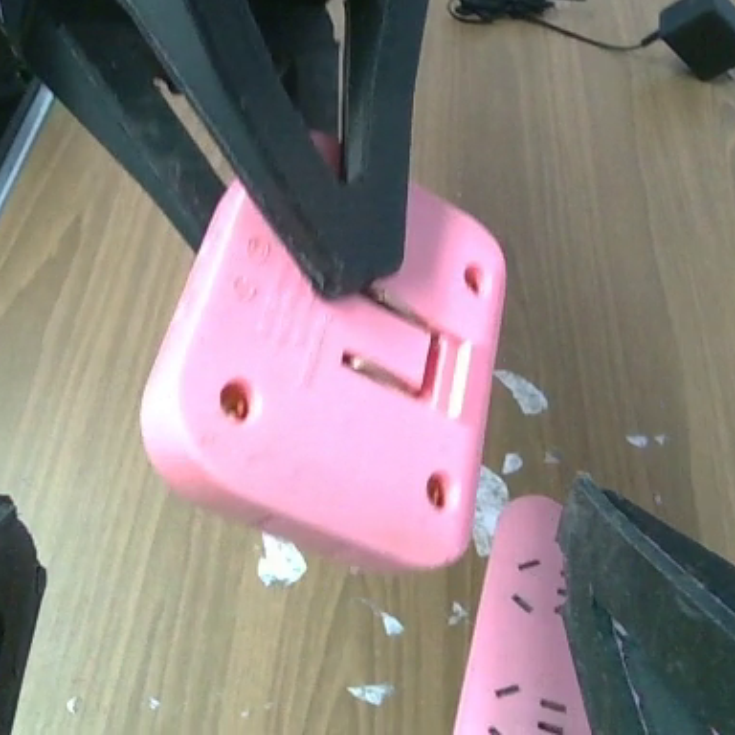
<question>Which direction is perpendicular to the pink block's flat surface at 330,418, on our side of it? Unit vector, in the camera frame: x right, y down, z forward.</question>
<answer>[0.55, -0.25, -0.80]</answer>
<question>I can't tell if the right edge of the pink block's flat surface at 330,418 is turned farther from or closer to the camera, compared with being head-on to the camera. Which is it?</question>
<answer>Farther</answer>
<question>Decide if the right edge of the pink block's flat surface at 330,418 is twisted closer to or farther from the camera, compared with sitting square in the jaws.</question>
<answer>Farther</answer>
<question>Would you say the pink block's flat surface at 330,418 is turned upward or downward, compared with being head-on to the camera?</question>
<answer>Up</answer>
